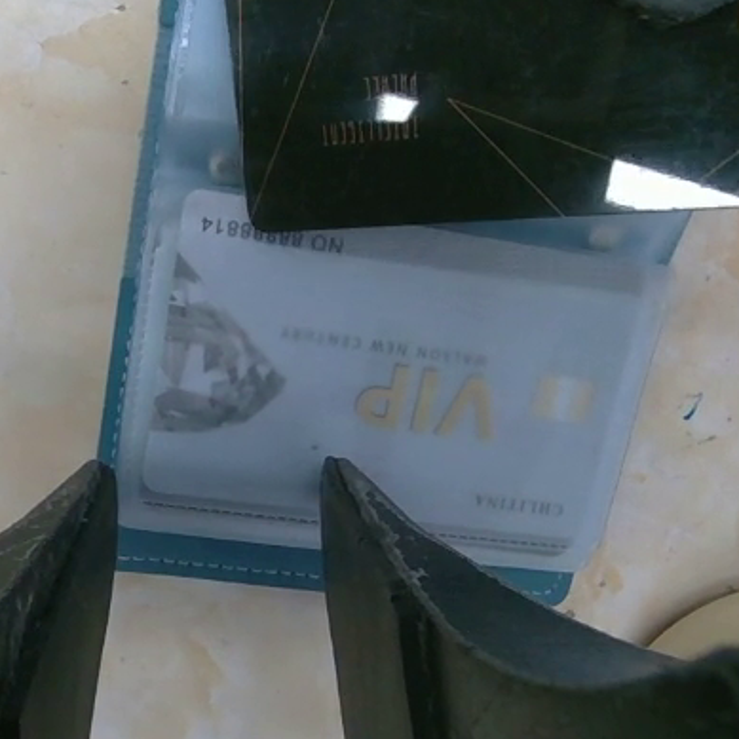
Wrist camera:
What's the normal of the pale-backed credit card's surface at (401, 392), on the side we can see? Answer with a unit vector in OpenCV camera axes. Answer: x=0.30, y=0.22, z=-0.93
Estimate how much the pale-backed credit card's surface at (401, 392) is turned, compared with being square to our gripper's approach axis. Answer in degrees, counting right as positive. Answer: 10
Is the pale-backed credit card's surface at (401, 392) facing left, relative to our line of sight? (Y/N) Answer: N
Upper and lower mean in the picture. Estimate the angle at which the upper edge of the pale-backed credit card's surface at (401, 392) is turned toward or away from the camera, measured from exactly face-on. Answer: 15 degrees toward the camera
